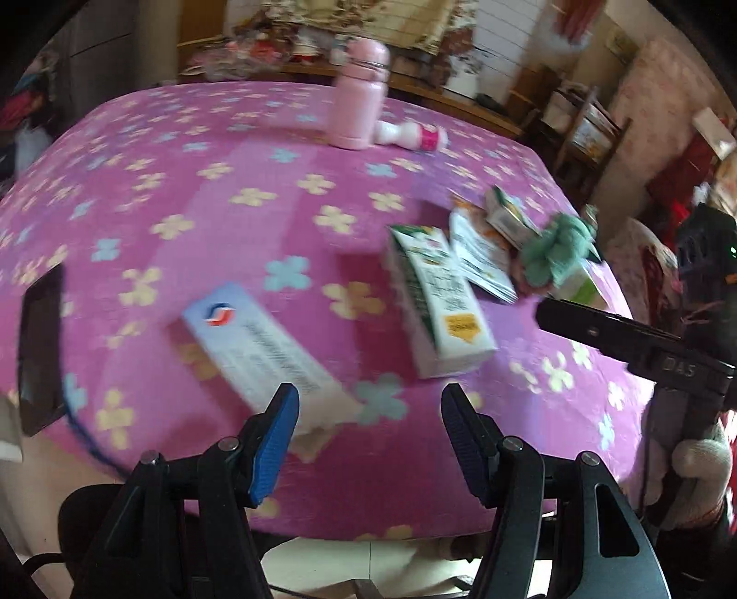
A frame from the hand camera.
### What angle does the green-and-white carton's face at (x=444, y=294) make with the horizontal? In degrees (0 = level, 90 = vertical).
2 degrees

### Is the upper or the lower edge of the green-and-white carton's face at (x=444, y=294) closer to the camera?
lower

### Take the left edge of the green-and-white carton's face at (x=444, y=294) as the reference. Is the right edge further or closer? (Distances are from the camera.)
further

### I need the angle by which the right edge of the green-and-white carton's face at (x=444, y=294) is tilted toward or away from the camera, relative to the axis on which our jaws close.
away by 13 degrees

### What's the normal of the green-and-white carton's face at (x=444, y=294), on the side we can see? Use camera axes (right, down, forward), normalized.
(0.24, -0.58, -0.78)

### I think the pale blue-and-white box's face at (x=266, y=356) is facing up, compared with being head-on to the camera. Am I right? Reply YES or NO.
YES

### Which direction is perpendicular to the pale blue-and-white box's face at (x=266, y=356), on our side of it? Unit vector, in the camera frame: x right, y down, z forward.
(0.23, -0.56, -0.80)

